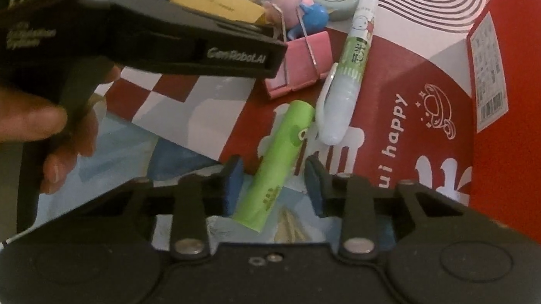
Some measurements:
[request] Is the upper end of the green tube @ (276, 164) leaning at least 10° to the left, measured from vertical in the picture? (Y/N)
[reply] N
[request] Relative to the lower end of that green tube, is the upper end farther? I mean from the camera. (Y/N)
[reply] Y
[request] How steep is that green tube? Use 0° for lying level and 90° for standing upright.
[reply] 2°
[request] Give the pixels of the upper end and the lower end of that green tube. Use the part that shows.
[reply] (306, 102) and (245, 226)
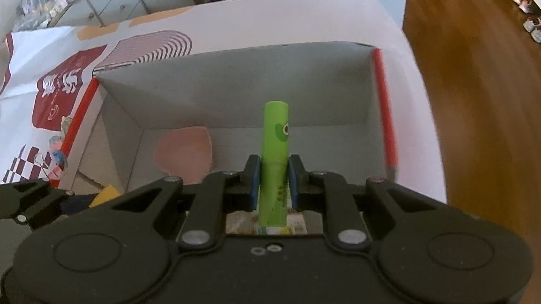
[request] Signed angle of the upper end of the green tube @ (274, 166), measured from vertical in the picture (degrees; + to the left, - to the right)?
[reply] -2
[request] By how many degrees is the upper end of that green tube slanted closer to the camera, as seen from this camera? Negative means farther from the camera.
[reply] -8
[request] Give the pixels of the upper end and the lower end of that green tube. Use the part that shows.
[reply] (277, 100) and (272, 232)
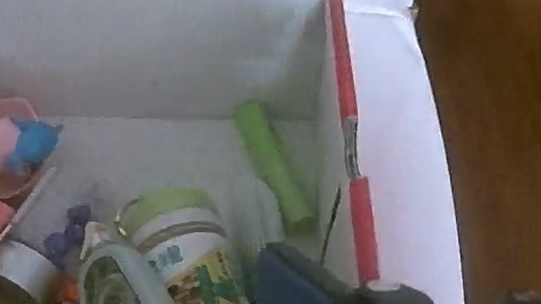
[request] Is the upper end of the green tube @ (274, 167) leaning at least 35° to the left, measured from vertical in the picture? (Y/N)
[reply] N
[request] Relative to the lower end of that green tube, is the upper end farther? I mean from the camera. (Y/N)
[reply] Y
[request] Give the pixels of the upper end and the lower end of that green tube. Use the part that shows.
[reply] (242, 104) and (305, 231)
